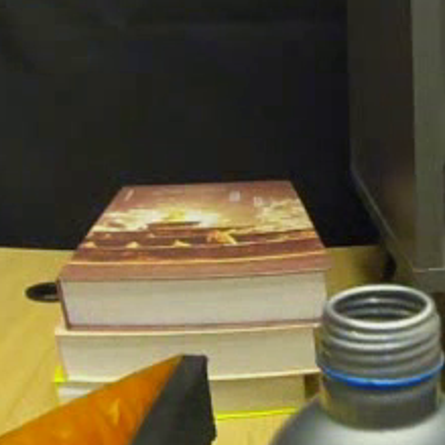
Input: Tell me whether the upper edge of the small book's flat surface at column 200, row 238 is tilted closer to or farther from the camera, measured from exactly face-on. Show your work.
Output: Normal (right, down, forward): x=-0.05, y=-0.94, z=-0.33
Result: Farther
